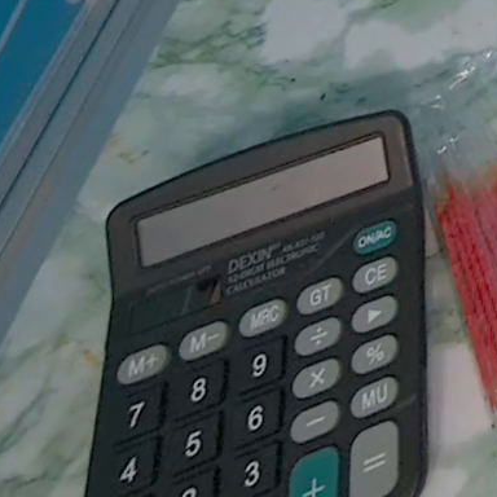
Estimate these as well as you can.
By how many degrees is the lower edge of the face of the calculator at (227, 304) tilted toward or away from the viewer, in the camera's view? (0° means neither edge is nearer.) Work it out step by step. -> Normal (right, down, forward): x=-0.45, y=-0.16, z=-0.88
Result: 8 degrees toward
